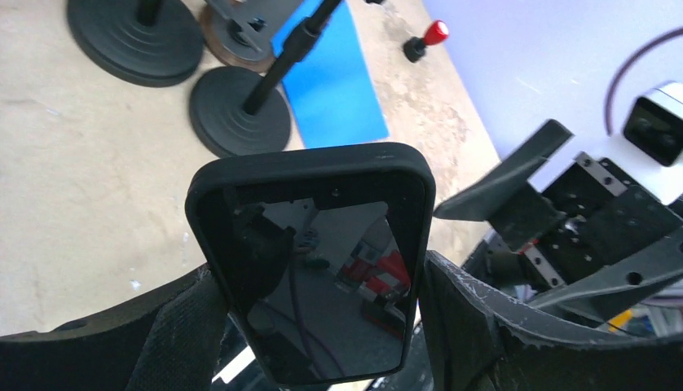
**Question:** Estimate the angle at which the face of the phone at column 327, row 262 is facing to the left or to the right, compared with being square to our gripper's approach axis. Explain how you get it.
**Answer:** Normal (right, down, forward): x=0.08, y=0.58, z=-0.81
Fingers: x=0.02, y=-0.73, z=0.68
Result: right by 6°

